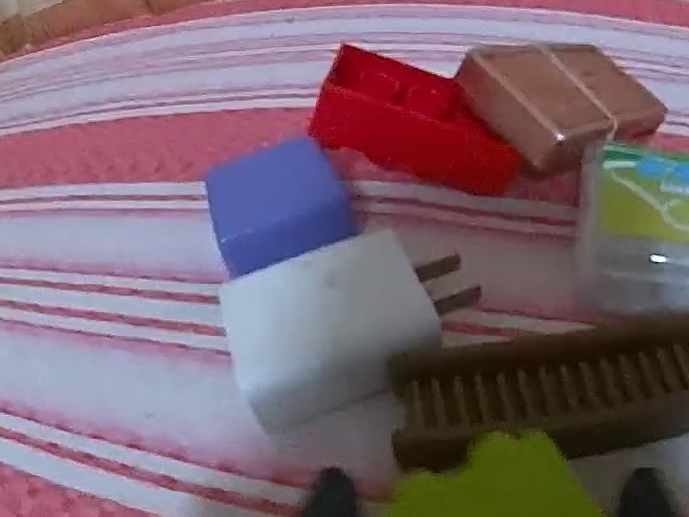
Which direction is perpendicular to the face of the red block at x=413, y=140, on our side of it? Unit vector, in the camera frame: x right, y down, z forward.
[-0.16, 0.74, -0.65]
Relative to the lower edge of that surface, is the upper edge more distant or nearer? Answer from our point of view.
nearer
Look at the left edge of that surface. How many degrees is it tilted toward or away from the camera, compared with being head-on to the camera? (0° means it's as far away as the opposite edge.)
7 deg away from the camera
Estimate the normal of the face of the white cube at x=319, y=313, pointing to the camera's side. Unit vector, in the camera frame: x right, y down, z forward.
[-0.15, -0.70, -0.69]
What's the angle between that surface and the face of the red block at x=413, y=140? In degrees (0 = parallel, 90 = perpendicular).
88 deg
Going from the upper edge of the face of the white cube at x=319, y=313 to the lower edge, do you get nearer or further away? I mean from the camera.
nearer
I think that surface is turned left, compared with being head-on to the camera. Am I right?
yes
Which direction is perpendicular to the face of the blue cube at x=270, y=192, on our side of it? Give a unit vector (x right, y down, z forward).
[-0.21, -0.65, -0.73]
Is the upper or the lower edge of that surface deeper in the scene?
the upper edge
